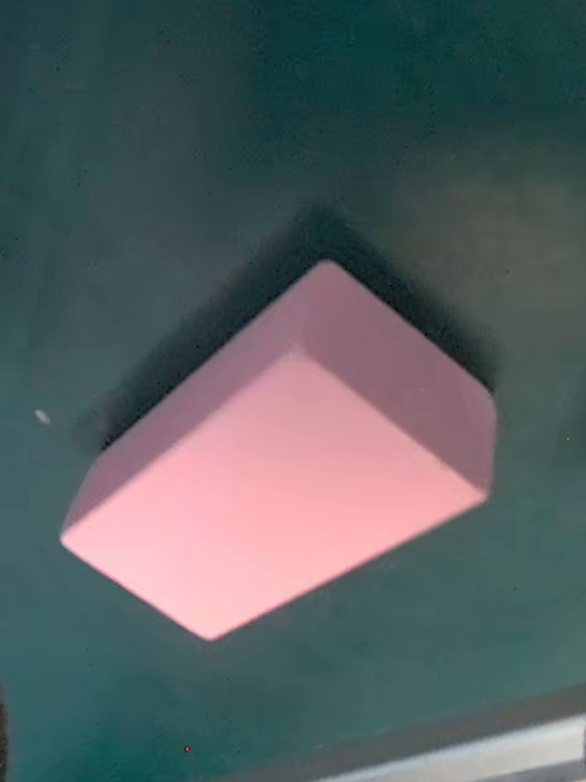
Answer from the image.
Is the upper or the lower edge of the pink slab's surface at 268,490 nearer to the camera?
The upper edge

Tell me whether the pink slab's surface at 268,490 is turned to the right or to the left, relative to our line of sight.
To the left

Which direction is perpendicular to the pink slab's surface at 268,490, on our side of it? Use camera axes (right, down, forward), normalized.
[-0.23, 0.72, -0.66]

